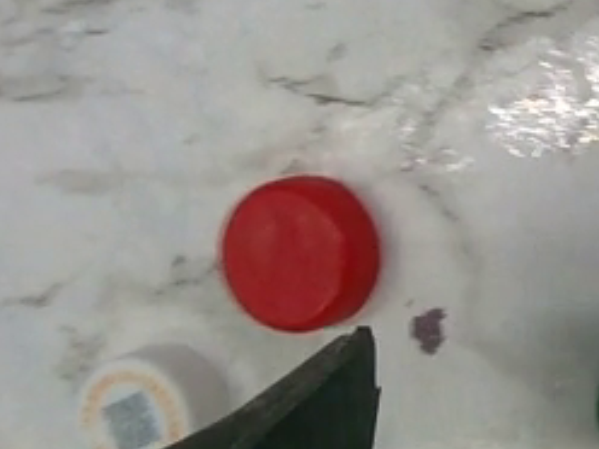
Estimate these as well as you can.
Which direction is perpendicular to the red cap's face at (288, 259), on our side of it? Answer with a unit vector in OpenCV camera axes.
[-0.52, 0.09, -0.85]
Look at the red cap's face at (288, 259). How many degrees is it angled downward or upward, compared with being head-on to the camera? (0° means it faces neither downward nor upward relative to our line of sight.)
Down by 8 deg.
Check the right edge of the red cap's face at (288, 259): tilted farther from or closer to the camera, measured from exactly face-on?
Closer.
